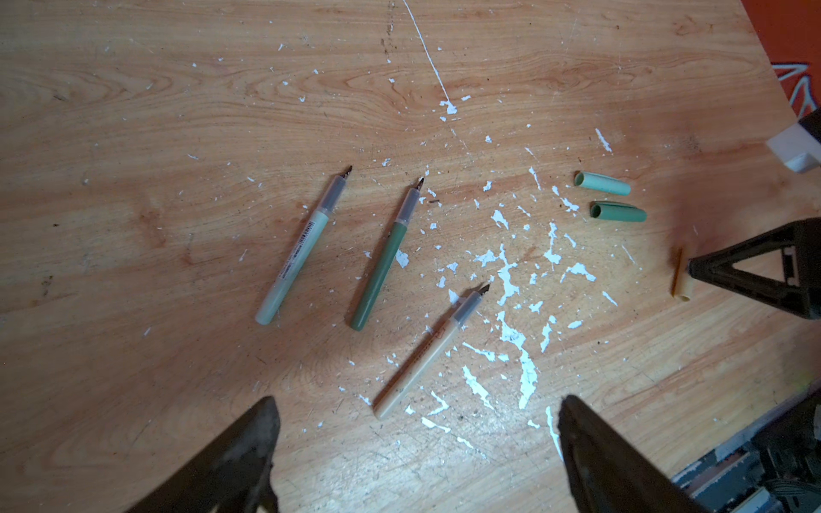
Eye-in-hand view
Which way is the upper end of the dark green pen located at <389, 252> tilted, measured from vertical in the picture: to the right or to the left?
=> Right
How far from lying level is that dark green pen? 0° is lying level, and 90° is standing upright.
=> 0°
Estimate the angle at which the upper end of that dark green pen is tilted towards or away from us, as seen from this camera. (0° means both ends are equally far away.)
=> 15° away
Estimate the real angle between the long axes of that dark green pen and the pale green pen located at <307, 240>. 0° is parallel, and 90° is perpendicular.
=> 2°
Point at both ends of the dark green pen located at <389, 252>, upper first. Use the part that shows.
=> <421, 177> and <355, 330>
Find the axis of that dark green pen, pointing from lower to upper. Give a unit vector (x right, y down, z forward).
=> [0.39, -0.89, 0.26]
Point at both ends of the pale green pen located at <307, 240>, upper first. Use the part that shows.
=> <350, 164> and <259, 323>
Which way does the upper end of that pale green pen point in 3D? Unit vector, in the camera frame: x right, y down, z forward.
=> [0.41, -0.87, 0.28]
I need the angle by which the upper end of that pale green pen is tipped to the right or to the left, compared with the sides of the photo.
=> 30° right
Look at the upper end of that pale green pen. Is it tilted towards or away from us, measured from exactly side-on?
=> Away
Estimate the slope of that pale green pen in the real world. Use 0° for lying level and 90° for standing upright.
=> 1°
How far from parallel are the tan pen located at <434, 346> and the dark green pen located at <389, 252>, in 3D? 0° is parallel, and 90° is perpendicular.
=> 22°
